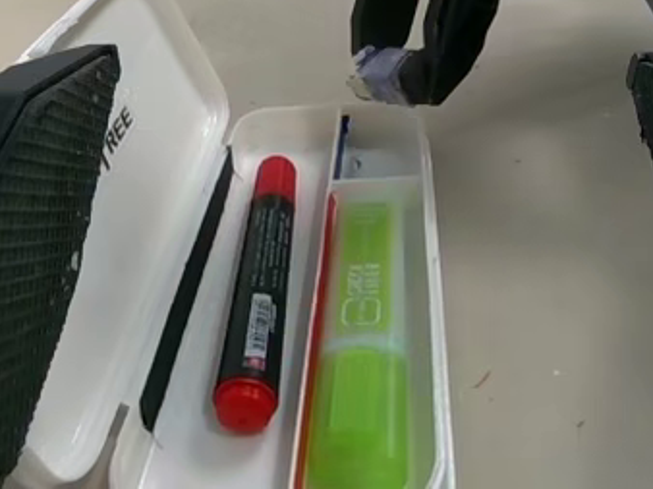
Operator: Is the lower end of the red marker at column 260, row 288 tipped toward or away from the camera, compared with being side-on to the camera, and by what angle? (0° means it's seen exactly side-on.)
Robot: 48 degrees toward the camera.
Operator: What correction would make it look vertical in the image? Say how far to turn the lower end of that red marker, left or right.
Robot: Turn it 7 degrees right.
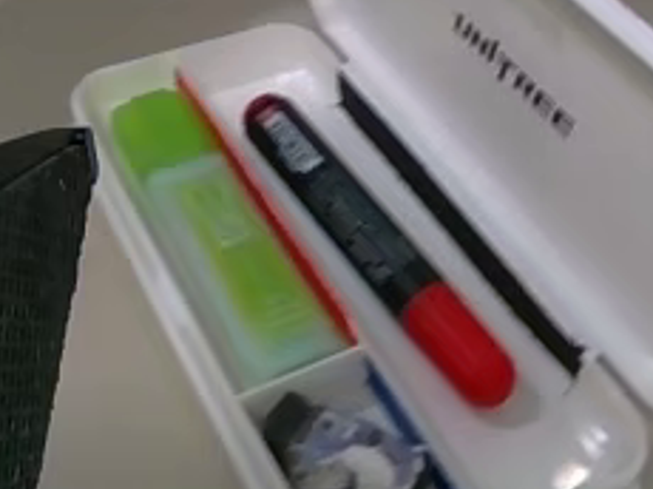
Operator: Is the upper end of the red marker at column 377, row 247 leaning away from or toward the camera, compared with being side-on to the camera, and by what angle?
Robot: 33 degrees away from the camera.
